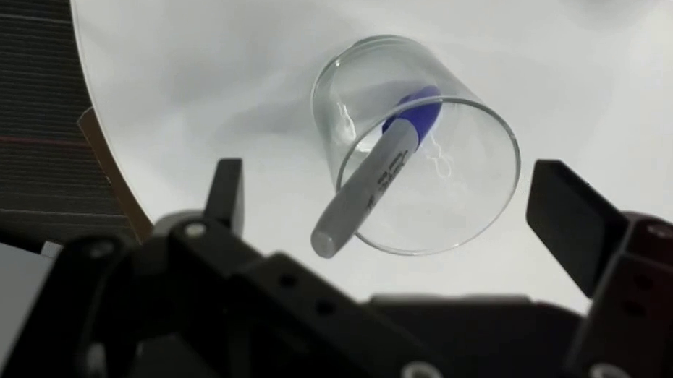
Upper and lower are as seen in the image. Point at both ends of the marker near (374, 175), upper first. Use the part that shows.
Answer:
(432, 96) and (316, 253)
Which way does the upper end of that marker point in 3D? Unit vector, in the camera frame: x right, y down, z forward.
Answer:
(0.50, -0.63, 0.59)
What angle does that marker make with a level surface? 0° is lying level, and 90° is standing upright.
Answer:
48 degrees.
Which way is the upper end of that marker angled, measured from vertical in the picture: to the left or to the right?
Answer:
Right.
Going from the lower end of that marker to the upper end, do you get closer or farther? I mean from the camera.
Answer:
Farther.
